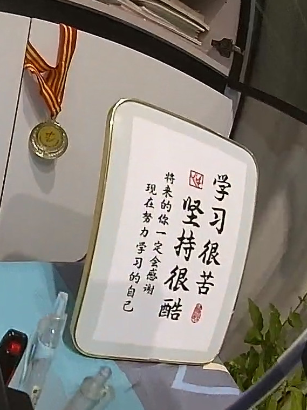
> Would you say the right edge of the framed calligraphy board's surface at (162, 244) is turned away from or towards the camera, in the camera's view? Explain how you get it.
Normal (right, down, forward): (0.49, 0.01, -0.87)
Result: Away.
